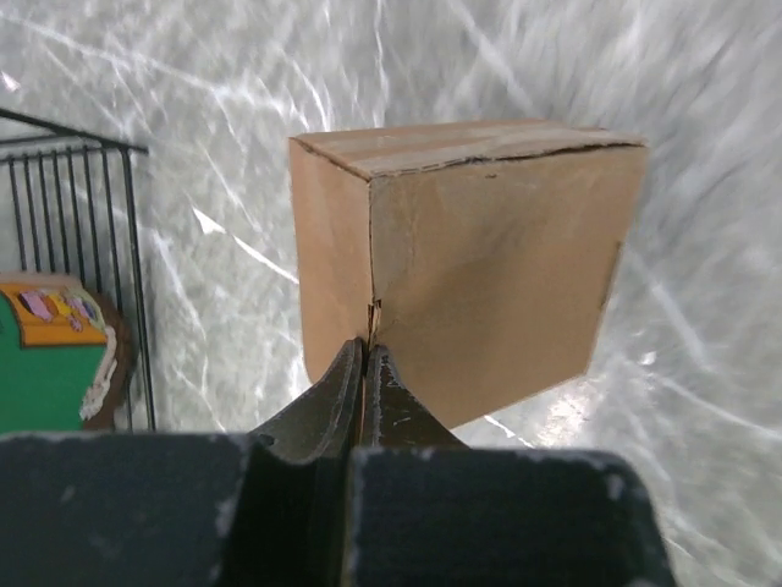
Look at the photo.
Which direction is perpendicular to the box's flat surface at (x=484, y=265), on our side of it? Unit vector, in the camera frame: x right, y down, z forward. (0.48, 0.43, -0.77)
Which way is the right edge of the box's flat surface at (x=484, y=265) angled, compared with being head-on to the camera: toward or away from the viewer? Away
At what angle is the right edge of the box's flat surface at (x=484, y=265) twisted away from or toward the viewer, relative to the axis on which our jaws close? Away by 29°
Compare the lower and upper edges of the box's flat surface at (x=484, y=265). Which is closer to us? Upper
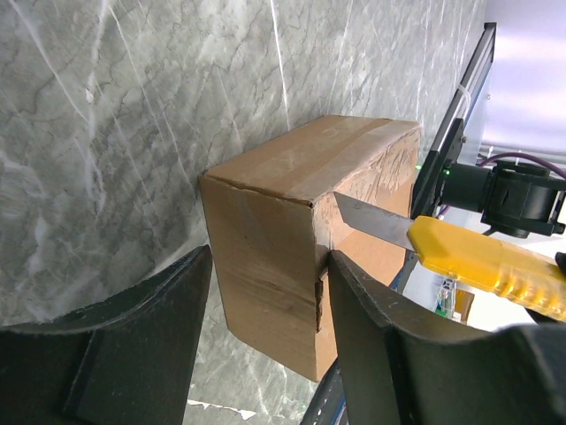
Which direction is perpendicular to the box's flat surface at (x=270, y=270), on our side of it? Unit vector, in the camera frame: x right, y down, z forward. (-0.58, 0.43, -0.69)
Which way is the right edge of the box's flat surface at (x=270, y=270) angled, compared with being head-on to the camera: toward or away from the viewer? Toward
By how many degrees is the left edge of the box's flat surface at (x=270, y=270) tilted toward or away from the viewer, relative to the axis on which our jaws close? Away by 35°
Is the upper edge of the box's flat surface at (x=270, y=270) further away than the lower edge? Nope
